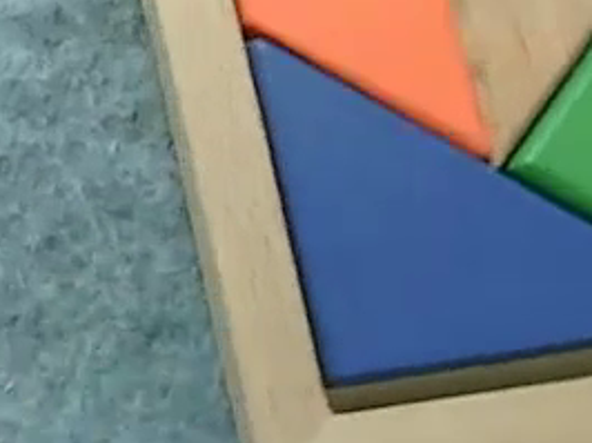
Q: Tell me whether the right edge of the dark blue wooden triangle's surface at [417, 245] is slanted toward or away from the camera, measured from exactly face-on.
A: Away
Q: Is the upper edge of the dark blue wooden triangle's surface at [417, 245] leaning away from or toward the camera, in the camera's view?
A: Away
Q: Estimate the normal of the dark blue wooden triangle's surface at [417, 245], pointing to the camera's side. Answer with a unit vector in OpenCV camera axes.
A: x=0.24, y=-0.22, z=-0.95
